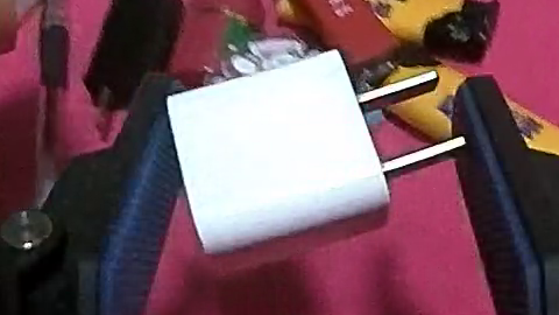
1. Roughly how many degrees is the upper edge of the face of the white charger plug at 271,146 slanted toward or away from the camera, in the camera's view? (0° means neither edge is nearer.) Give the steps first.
Normal (right, down, forward): x=-0.16, y=-0.35, z=-0.92
Result: 22° away
